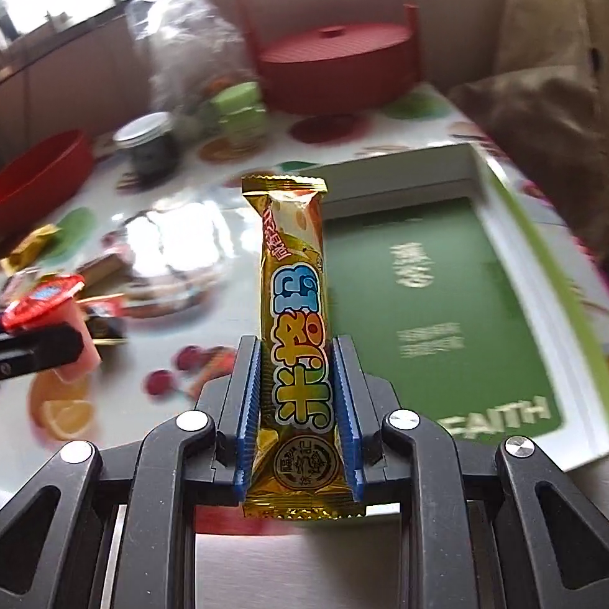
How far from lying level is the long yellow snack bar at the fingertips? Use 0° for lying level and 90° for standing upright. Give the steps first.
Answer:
Ends: lower (301, 519); upper (288, 173)
Axis, upper to lower (right, down, forward): x=0.05, y=0.90, z=-0.44
Up: x=-0.22, y=-0.62, z=-0.76
Result: 14°
